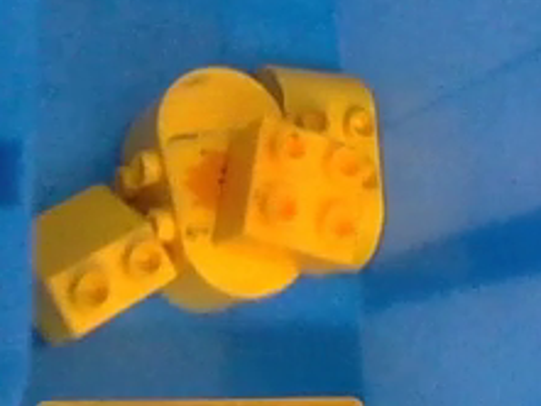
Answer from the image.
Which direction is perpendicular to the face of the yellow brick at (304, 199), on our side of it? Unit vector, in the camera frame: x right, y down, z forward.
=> [0.51, -0.16, -0.85]
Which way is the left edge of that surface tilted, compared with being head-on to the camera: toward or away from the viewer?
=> Toward
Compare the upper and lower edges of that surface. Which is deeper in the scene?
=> Upper
